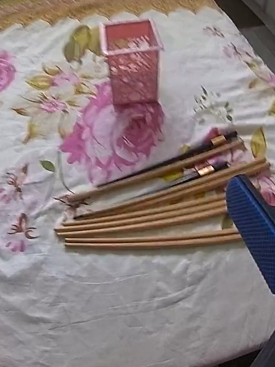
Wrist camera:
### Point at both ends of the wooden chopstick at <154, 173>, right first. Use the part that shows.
<241, 141> and <65, 200>

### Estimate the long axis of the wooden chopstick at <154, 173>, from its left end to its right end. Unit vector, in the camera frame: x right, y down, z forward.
(0.95, -0.30, 0.12)

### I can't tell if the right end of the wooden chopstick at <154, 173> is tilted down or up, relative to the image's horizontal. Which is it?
up

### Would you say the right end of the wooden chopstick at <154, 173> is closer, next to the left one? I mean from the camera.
nope

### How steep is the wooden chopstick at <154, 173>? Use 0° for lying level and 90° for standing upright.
0°

